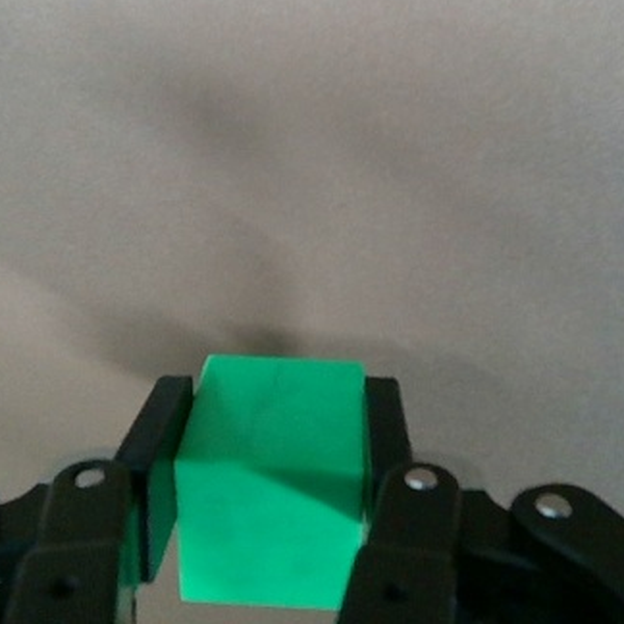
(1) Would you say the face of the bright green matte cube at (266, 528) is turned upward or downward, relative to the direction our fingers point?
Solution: downward
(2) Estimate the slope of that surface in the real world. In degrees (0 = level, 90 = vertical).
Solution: 3°
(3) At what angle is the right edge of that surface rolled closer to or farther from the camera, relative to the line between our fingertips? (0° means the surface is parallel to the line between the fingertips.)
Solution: 2° closer to the camera
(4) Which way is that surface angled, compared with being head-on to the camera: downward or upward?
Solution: downward
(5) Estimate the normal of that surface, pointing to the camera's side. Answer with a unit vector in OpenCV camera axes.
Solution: x=-0.04, y=0.47, z=-0.88
